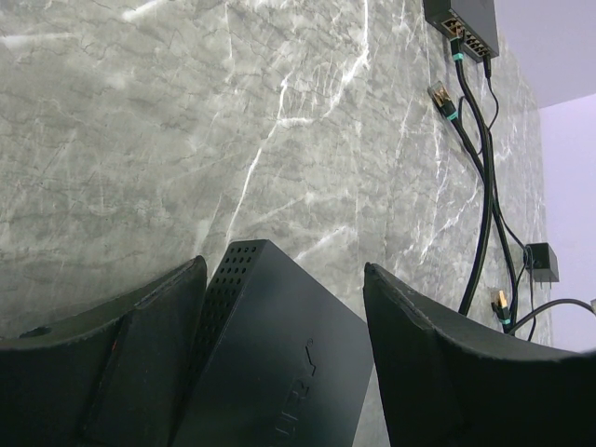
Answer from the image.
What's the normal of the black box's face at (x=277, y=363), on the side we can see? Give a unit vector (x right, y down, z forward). [0.71, -0.08, -0.69]
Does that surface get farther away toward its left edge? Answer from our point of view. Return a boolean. False
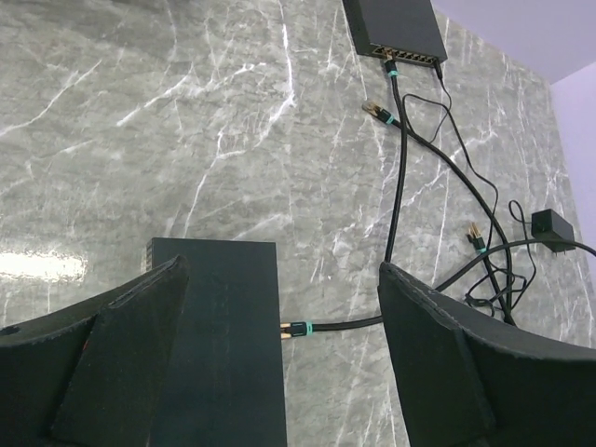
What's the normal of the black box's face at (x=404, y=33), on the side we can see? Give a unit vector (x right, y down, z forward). [0.50, -0.23, -0.83]
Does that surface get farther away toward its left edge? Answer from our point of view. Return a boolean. False
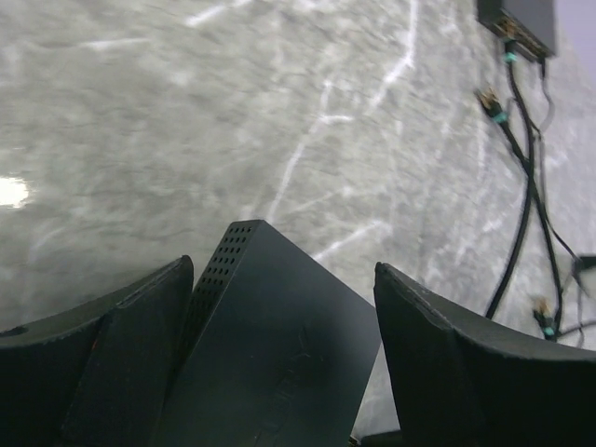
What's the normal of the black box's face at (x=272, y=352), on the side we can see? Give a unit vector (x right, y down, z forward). [0.64, -0.08, -0.77]
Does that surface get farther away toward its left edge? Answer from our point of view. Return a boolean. False
